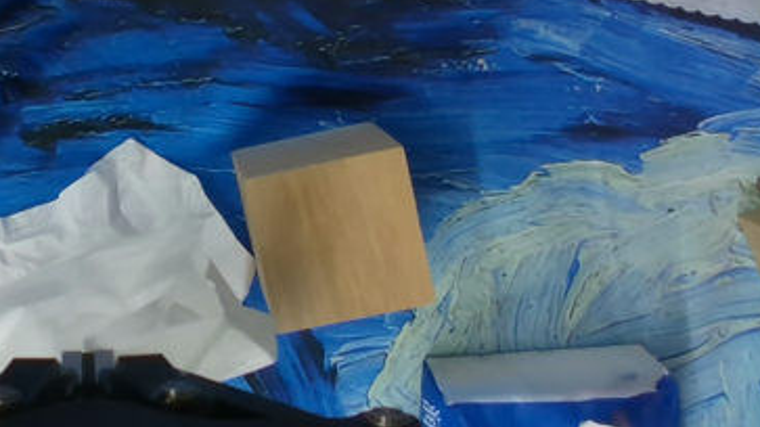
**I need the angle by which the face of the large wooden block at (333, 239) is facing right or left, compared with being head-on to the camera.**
right by 11 degrees

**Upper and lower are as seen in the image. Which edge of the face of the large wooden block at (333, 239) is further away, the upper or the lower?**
lower

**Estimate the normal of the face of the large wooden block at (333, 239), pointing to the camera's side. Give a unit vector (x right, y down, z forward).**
(0.22, 0.24, -0.94)

